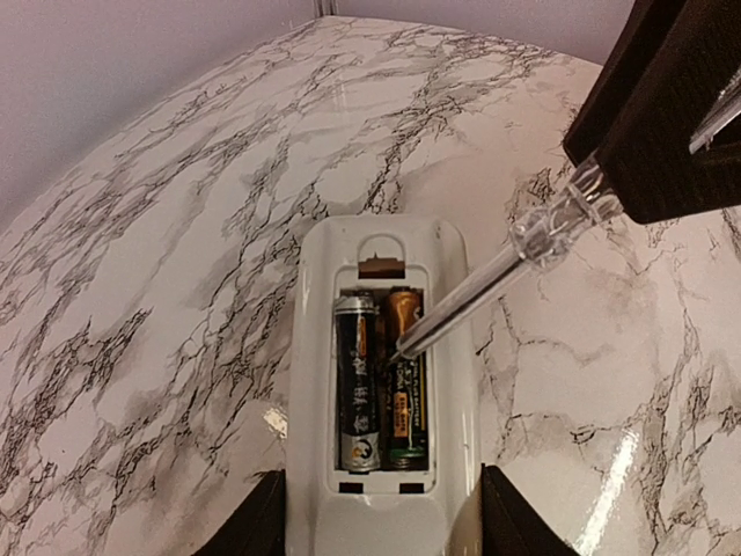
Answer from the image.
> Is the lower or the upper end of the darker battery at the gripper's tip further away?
Upper.
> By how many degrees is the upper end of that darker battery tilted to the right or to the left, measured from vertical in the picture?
2° left.
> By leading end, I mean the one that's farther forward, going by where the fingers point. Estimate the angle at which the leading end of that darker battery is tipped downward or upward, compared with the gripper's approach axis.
43° up.
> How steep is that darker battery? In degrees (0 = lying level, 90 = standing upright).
13°.
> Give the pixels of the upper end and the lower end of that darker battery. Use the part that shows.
(354, 292) and (360, 472)
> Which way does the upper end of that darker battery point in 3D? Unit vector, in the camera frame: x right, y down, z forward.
(-0.04, -0.91, 0.41)
